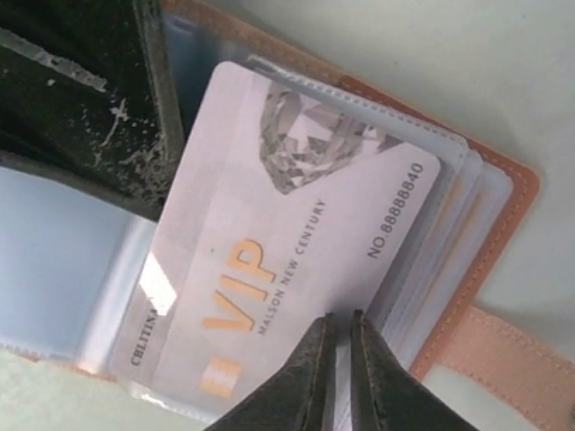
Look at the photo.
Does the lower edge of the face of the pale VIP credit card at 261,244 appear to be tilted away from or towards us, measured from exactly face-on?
Away.
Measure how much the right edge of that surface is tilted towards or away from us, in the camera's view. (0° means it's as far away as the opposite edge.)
Towards by 8°.
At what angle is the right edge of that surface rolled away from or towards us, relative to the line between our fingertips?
0°.
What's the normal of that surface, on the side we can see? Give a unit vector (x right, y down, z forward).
(-0.09, 0.26, -0.96)
